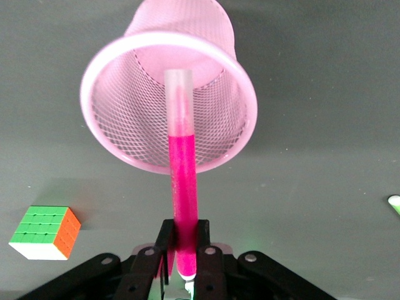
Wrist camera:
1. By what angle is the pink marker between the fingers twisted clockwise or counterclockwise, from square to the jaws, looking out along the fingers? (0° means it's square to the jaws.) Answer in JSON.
{"direction": "none", "degrees": 0}
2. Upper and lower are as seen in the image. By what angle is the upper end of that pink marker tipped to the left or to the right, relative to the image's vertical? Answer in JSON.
{"direction": "left", "degrees": 3}
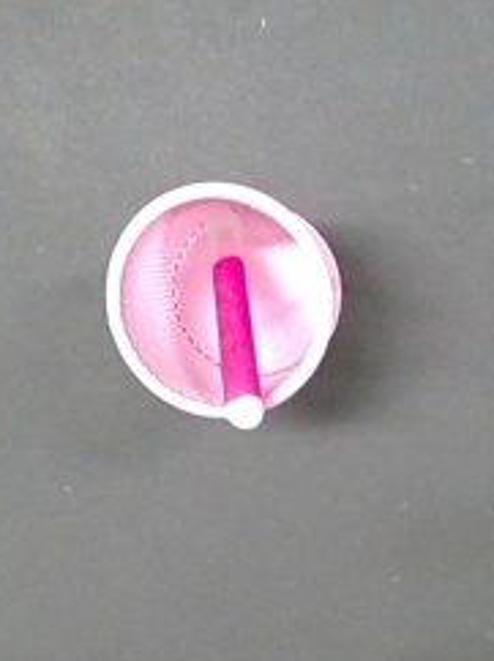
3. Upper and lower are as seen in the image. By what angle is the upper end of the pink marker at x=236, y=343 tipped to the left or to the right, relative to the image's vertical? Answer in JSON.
{"direction": "left", "degrees": 6}
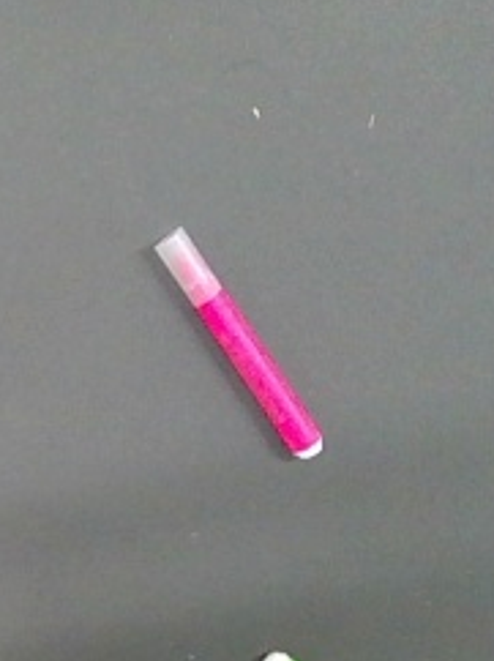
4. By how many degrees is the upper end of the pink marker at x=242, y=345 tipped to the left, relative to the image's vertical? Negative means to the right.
34
